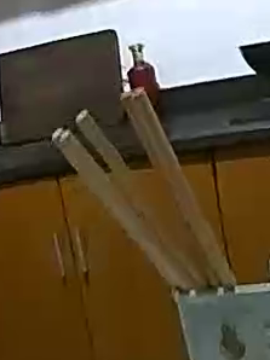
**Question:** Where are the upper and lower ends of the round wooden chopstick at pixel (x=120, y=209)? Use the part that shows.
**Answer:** (x=57, y=130) and (x=184, y=288)

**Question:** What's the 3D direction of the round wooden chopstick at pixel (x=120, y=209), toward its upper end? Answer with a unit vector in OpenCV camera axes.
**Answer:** (-0.60, -0.76, -0.27)

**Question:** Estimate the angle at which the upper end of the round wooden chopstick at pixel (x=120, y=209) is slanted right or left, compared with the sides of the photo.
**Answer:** Left by 39°.

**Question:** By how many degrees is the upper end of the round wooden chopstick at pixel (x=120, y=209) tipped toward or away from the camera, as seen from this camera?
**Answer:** Toward by 17°.

